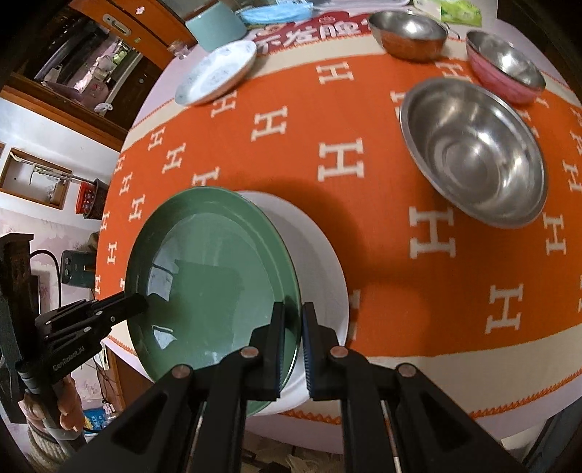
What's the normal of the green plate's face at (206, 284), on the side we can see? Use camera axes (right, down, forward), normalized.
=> [-0.36, -0.16, -0.92]
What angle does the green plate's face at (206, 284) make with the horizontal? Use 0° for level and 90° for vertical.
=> 2 degrees
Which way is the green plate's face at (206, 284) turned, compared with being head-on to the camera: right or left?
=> Left
